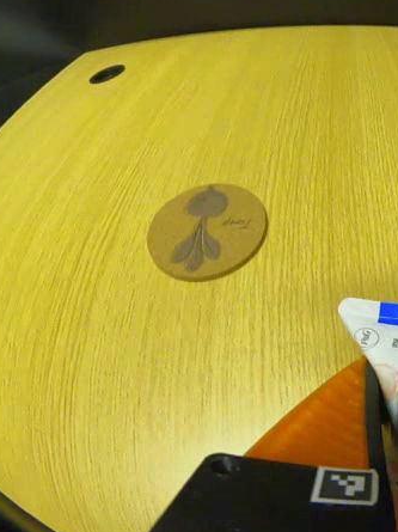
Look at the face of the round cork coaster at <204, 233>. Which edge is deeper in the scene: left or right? The left edge
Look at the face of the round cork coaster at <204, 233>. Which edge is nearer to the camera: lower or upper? The lower edge
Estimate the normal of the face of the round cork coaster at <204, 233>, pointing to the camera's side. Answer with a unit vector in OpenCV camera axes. x=-0.32, y=-0.54, z=-0.78
